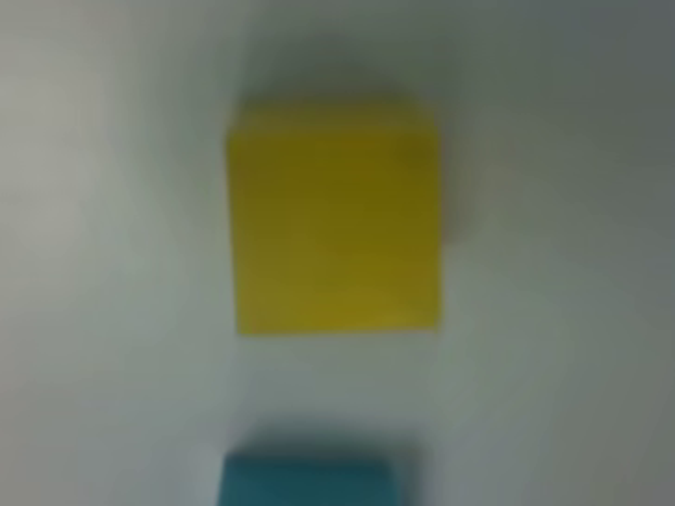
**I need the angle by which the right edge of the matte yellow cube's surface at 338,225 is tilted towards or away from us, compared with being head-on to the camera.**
Away by 3°.

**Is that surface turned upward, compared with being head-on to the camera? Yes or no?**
No.

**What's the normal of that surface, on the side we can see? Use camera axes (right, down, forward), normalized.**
[0.05, 0.22, -0.97]

